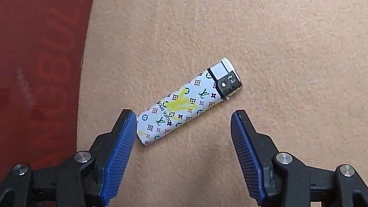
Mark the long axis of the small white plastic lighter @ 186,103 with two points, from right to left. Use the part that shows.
236,70 and 135,134
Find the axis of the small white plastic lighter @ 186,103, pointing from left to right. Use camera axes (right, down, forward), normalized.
x=0.82, y=-0.53, z=-0.23
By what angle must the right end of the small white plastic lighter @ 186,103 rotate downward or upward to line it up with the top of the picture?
Turn it 33 degrees down.
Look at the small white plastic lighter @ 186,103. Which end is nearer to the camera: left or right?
Right.
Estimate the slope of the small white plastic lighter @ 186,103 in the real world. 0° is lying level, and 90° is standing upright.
1 degree.
